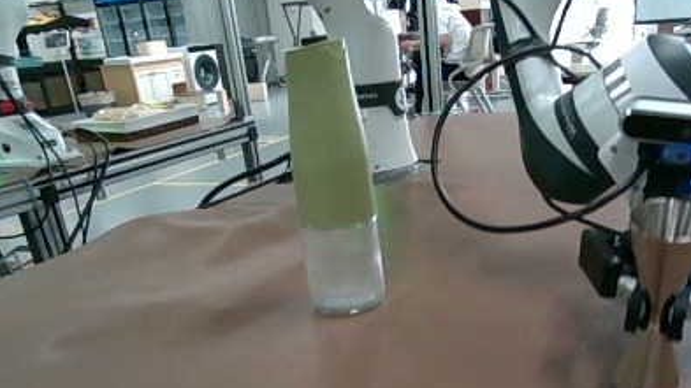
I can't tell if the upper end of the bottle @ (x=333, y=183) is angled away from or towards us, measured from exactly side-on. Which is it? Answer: towards us
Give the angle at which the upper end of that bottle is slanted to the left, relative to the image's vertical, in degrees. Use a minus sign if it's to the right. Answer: 6
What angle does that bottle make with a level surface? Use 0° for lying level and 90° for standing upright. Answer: 87°
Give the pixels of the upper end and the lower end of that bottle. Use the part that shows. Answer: (x=318, y=41) and (x=347, y=315)
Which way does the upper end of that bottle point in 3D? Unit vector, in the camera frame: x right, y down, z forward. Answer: (-0.09, -0.98, -0.19)
